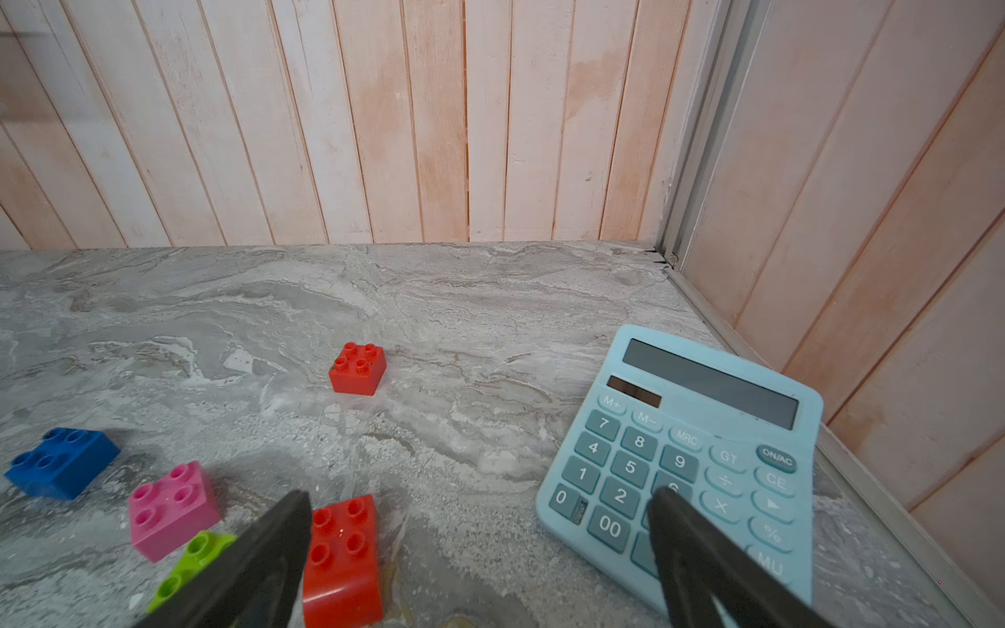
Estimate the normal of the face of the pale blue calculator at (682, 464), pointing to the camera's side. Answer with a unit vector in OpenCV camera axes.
(-0.11, -0.72, -0.69)
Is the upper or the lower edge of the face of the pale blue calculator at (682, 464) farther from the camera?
upper
